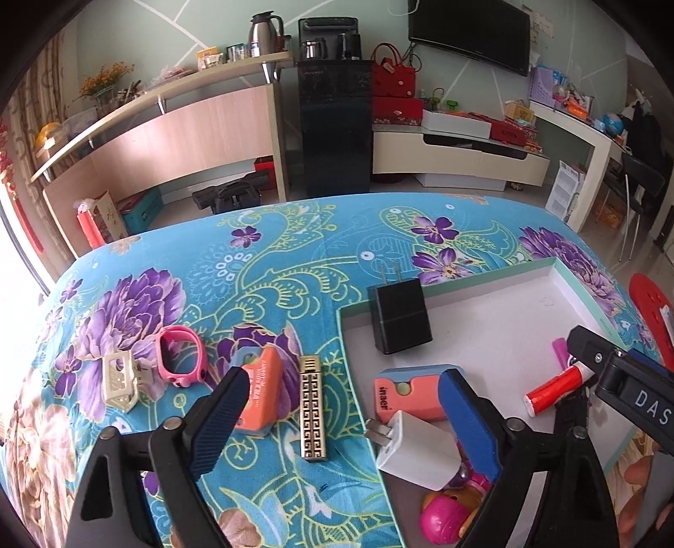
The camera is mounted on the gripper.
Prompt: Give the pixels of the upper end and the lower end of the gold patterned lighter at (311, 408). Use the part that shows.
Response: (311, 354) and (312, 462)

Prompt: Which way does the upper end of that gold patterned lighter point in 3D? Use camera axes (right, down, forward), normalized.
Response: [-0.04, -0.66, 0.75]

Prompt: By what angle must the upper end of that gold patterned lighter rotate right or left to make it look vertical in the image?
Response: 0°

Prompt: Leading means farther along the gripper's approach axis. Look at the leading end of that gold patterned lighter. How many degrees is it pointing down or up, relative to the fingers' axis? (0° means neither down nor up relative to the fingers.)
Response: up by 31°

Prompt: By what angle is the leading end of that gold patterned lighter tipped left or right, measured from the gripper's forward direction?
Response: left by 4°

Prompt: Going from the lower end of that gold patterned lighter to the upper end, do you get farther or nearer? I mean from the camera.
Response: farther

